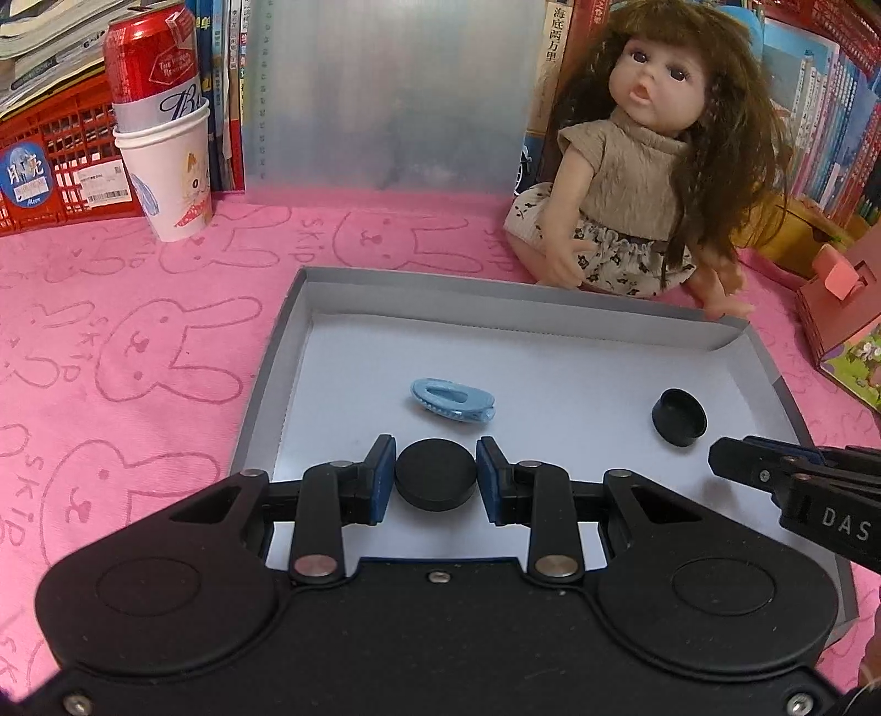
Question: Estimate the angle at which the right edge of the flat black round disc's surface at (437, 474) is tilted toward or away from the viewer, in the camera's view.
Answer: 3° away

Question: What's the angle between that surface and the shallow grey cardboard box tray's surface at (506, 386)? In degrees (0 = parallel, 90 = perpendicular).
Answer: 5°

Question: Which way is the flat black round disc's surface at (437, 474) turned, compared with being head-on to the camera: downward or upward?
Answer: Up

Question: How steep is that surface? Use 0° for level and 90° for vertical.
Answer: 4°

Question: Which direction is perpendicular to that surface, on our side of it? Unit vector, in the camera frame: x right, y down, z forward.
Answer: x=0.05, y=-0.64, z=-0.77

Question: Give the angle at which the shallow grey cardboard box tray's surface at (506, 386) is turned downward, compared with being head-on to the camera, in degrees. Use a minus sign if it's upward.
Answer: -36

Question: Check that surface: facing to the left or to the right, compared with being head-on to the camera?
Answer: Right

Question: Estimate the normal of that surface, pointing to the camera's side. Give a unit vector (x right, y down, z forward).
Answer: x=0.14, y=-0.62, z=-0.77

